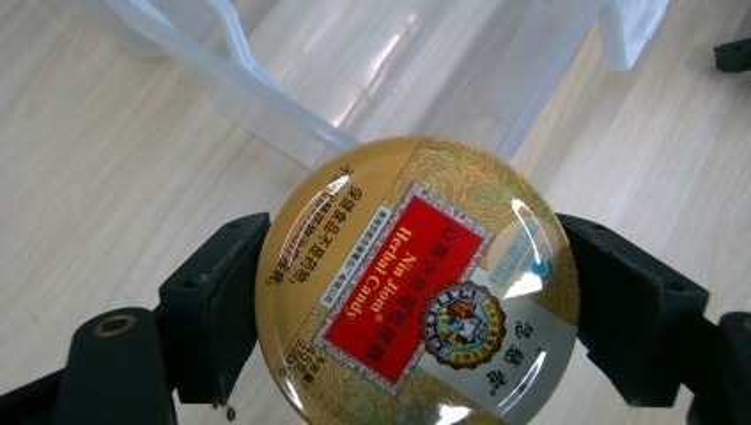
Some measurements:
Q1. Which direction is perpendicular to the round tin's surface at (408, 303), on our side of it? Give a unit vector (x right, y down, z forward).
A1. (0.00, -0.11, -0.99)

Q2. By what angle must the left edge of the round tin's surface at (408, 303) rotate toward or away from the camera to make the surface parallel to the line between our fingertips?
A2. 0 deg

